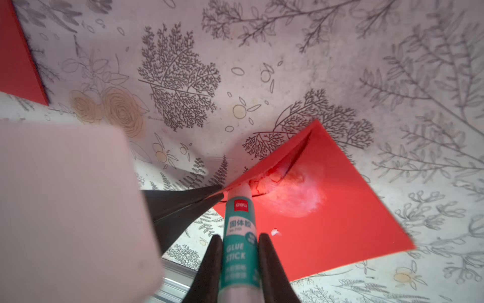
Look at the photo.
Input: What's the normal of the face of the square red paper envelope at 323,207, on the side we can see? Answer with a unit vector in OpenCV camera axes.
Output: (-0.18, 0.47, -0.86)
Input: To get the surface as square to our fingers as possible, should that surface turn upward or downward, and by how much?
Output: Turn it upward by 2 degrees.
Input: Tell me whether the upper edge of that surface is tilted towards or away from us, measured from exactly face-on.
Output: Towards us.
